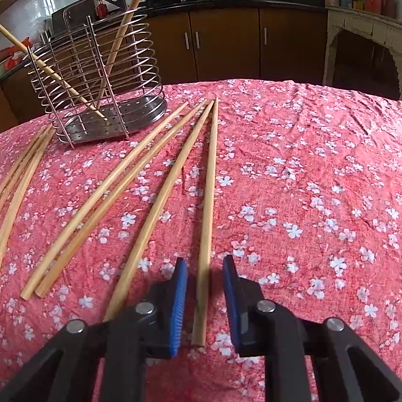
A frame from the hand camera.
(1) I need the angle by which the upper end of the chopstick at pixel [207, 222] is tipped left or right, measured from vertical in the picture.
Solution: right by 4 deg
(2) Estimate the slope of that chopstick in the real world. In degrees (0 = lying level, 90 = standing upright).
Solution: 1 deg
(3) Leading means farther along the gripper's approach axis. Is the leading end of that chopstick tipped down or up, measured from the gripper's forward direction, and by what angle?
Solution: up by 38 deg
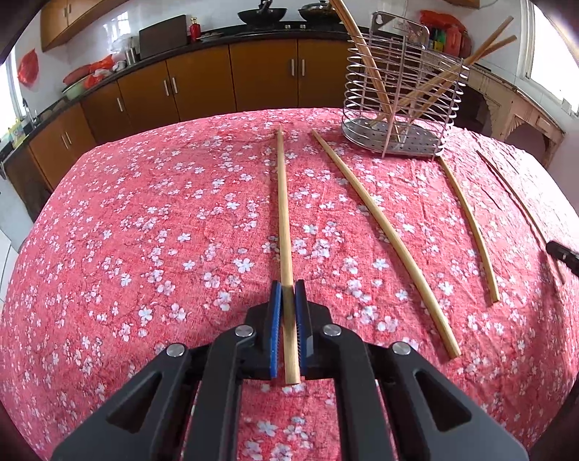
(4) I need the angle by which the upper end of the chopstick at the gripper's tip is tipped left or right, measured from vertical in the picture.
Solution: left by 3 deg
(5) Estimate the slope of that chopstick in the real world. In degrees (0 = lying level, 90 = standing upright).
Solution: 0 deg
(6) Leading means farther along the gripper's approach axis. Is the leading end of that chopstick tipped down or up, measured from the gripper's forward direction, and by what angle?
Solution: up by 36 deg
